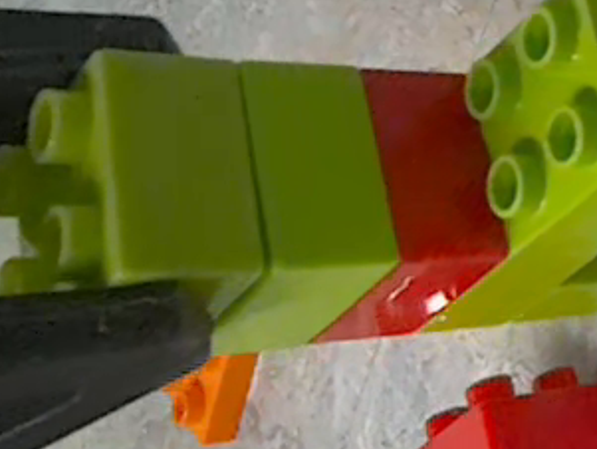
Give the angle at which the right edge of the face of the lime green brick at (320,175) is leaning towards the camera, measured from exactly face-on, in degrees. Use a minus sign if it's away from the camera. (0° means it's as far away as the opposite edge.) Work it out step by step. Normal (right, down, forward): (0.30, -0.42, -0.86)
Result: -21
